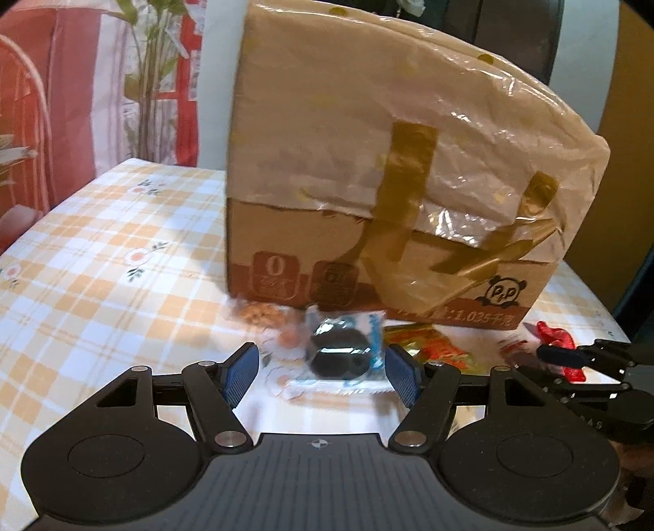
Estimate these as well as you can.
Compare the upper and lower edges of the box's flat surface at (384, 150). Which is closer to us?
upper

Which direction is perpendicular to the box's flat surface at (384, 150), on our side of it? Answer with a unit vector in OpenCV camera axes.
(0.00, 0.59, -0.81)

